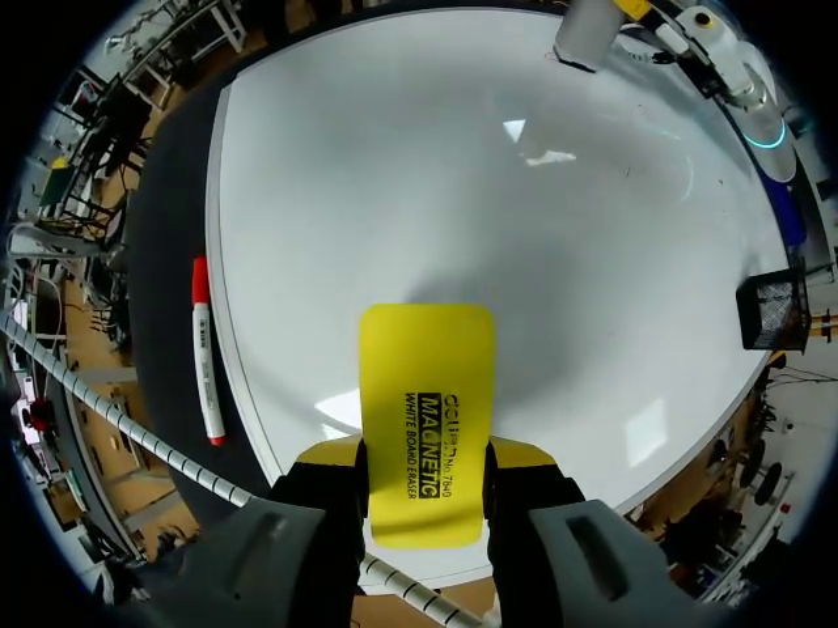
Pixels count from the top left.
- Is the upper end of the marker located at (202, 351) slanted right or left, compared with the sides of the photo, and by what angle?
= left by 5 degrees
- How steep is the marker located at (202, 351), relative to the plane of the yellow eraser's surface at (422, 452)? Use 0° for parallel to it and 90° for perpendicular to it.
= 2 degrees
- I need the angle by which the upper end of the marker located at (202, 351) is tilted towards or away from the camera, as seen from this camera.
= away by 2 degrees
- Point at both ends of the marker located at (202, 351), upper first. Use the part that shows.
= (203, 257) and (218, 445)
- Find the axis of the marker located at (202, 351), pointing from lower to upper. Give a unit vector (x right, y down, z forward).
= (-0.11, -0.99, 0.10)
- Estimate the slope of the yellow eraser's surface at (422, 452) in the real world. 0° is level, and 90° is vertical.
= 5 degrees
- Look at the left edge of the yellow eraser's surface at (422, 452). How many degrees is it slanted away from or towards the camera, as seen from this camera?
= towards by 3 degrees
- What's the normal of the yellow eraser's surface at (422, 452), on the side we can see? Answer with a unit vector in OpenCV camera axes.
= (0.03, -0.06, -1.00)
